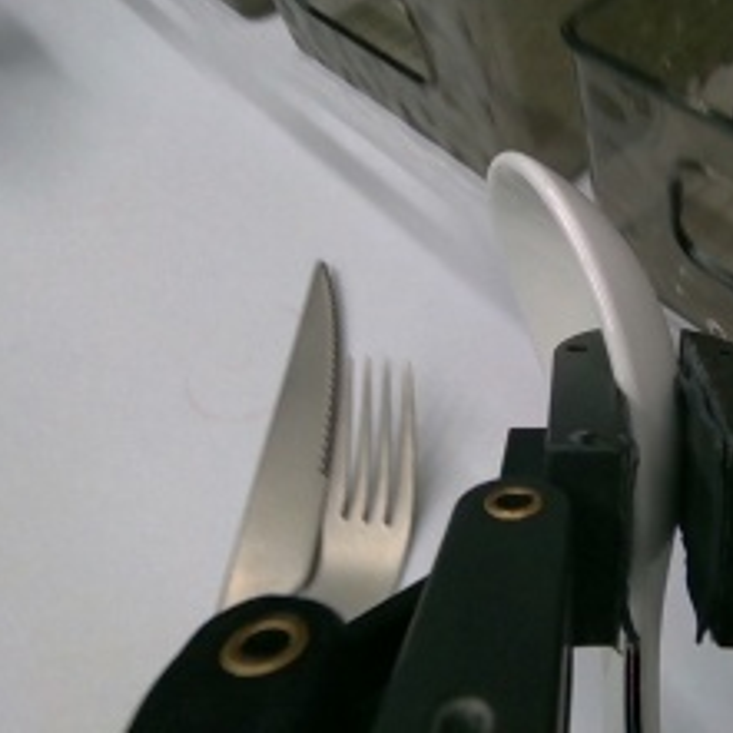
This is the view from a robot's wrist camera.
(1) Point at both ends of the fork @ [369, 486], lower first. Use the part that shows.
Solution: [355, 619] and [381, 361]
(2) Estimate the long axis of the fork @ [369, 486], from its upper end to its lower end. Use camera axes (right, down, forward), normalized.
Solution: x=-0.09, y=0.86, z=-0.50
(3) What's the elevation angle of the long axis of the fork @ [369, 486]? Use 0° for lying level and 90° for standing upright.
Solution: 0°
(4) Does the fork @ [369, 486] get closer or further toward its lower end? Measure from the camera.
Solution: closer
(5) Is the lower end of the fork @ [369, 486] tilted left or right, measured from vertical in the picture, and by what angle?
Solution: 6° left
